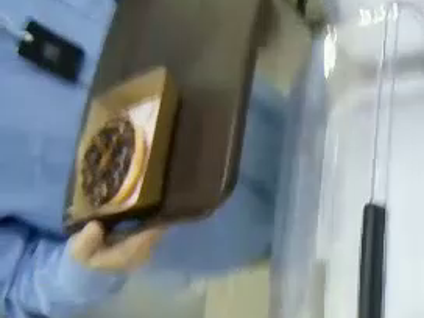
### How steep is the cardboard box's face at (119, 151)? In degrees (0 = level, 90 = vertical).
8°

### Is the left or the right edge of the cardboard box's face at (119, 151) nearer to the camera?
Right

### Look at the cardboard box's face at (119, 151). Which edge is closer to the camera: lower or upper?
Lower

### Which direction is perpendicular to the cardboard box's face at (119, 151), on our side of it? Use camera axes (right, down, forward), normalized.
(-0.67, -0.37, -0.65)

